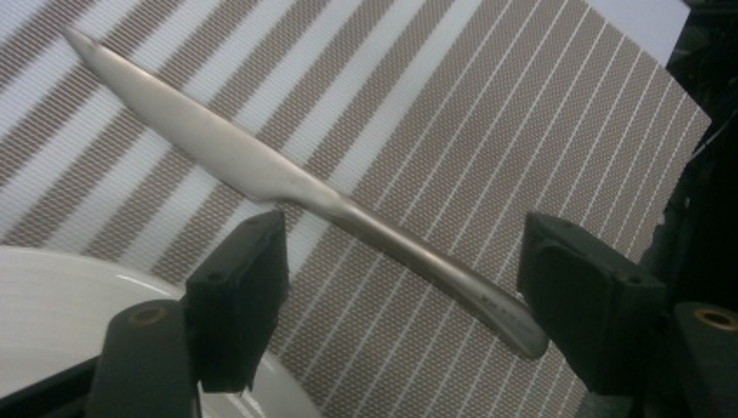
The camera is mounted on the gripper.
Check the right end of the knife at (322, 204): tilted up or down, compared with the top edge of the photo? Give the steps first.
Ends: right (553, 337); left (52, 47)
Result: Down.

